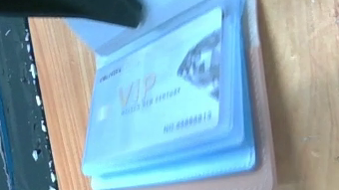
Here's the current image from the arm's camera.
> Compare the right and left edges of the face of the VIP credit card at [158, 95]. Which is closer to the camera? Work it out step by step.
Normal (right, down, forward): [-0.66, -0.35, -0.67]
Result: the right edge
